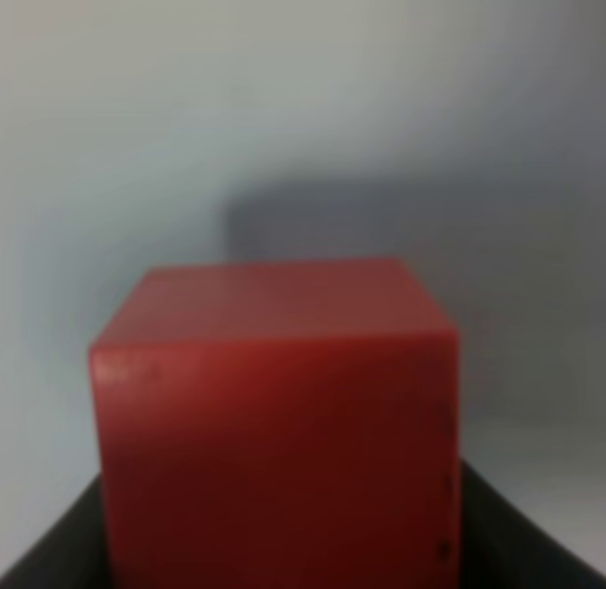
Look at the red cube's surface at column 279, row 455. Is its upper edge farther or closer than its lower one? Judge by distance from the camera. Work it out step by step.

Normal (right, down, forward): x=0.05, y=0.28, z=-0.96
Result: Closer.

